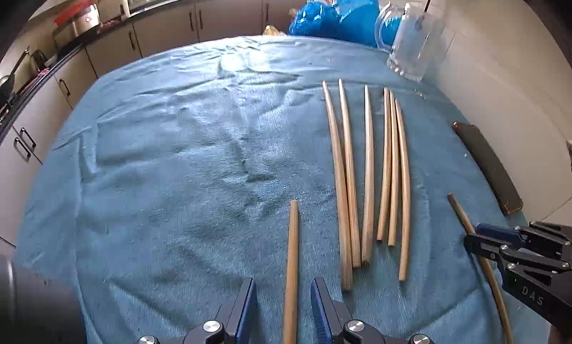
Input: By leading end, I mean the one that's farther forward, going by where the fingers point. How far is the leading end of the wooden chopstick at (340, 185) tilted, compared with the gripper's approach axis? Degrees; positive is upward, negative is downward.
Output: 50
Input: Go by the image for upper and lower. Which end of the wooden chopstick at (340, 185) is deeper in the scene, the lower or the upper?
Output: upper
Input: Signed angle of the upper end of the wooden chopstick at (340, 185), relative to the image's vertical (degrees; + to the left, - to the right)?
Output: 6
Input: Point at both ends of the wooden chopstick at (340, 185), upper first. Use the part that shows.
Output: (324, 81) and (346, 290)
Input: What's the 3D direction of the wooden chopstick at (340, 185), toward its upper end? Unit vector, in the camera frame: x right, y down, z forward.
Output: x=0.05, y=-0.77, z=0.63
